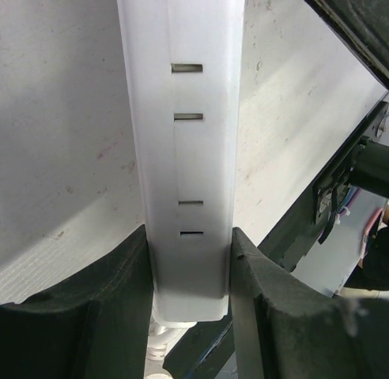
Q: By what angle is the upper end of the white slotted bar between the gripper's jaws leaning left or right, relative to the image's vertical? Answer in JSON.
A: {"direction": "left", "degrees": 2}
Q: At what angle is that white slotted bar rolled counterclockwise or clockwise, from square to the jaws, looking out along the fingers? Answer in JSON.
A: {"direction": "none", "degrees": 0}
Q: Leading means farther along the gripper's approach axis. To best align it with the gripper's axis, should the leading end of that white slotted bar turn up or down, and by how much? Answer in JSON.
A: {"turn": "down", "degrees": 73}
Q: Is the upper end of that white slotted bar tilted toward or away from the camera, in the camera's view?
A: Toward
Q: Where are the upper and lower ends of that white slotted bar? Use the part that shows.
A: (x=177, y=0) and (x=191, y=321)
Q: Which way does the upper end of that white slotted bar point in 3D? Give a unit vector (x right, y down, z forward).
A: x=-0.02, y=-0.84, z=-0.54
